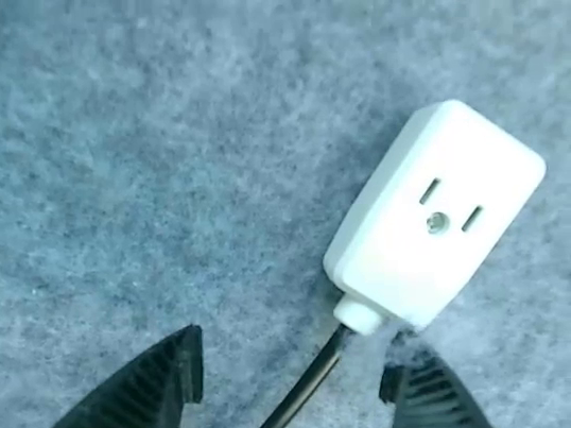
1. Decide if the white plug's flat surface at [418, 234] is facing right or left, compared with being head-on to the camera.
Right.
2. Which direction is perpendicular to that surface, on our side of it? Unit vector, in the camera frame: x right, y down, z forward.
x=0.10, y=0.12, z=-0.99
